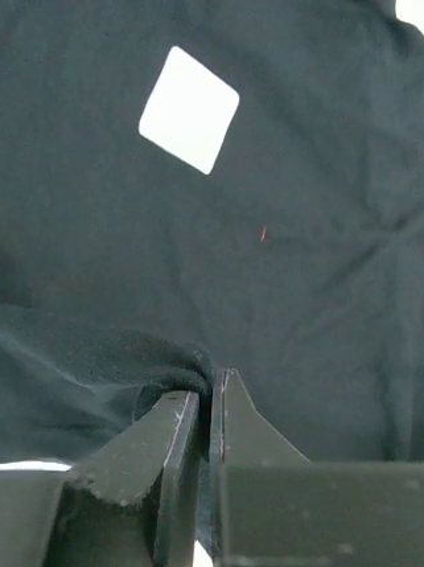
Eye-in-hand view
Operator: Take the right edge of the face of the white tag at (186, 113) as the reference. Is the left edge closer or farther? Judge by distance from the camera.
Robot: Closer
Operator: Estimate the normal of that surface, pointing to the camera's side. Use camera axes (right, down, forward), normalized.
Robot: x=0.51, y=0.17, z=-0.84
